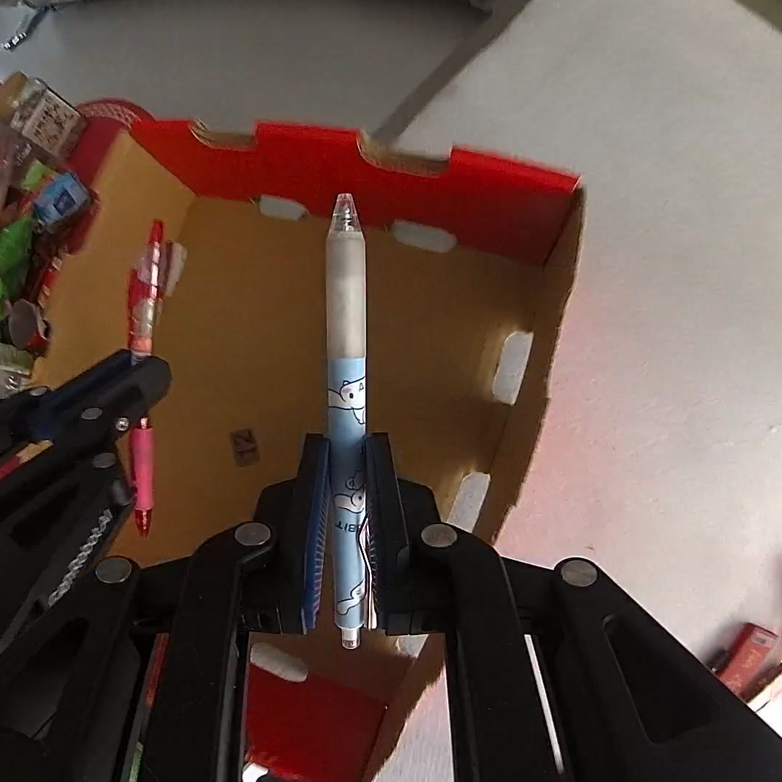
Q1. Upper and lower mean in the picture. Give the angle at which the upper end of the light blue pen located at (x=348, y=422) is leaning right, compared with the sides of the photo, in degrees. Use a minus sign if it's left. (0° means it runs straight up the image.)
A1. 0

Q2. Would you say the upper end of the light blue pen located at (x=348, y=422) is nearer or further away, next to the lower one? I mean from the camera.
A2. nearer

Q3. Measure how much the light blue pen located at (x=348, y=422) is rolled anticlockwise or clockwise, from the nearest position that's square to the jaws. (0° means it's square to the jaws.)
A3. 1 deg anticlockwise

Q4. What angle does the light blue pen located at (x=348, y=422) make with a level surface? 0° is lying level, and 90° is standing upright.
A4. 13 deg

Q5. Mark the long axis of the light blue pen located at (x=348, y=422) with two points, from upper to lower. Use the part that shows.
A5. (x=346, y=194) and (x=349, y=648)

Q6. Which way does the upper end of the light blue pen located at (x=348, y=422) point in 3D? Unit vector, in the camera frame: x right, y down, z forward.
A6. x=0.00, y=-0.99, z=-0.14

